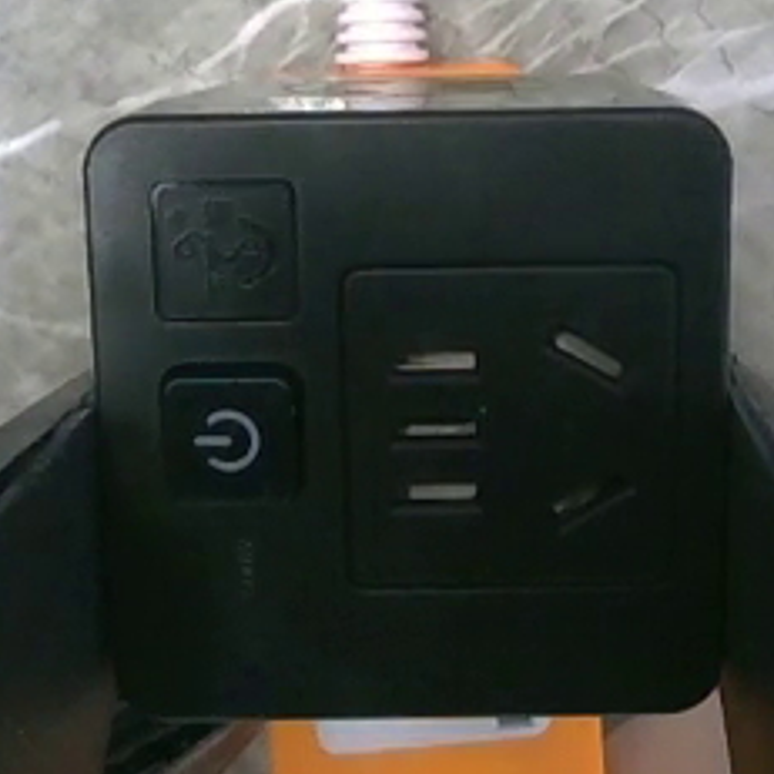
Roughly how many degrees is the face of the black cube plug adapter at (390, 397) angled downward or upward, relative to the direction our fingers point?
43° upward.
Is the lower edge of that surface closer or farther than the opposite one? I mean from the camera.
Farther.
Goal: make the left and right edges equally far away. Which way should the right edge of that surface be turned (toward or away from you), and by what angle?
Turn it 3° away from me.
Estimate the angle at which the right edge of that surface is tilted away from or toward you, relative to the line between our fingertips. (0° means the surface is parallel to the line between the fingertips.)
1° away from me.
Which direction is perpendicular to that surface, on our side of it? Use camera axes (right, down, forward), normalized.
[-0.06, 0.25, -0.97]
